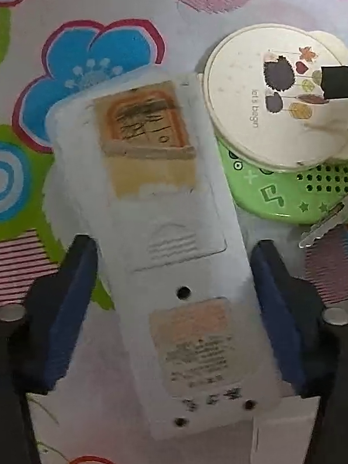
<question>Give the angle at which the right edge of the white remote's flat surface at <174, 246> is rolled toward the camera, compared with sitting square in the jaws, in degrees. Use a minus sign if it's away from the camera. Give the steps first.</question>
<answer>Normal (right, down, forward): [-0.03, -0.13, -0.99]
Line between the fingertips: [1.00, 0.00, 0.02]
Result: 3</answer>
